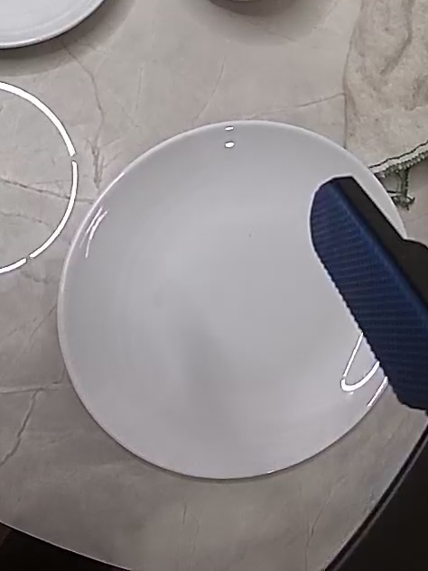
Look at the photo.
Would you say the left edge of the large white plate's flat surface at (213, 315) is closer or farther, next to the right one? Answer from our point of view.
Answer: Closer
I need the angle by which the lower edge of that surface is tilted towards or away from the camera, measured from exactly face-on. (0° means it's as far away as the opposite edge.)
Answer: Away from the camera by 4°
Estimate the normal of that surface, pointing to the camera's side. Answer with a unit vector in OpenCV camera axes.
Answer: x=0.23, y=0.02, z=-0.97
